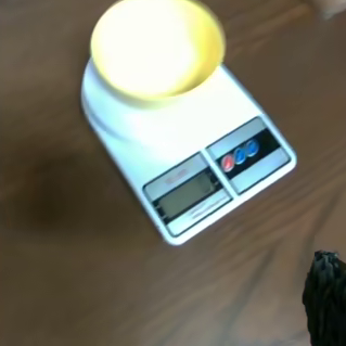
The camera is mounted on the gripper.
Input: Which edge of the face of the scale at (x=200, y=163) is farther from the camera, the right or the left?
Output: the right edge
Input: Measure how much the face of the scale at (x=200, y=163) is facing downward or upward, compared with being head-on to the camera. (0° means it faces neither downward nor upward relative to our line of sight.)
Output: upward by 18 deg
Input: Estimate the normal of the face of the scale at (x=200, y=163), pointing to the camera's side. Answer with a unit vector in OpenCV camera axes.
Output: [0.12, -0.27, -0.96]
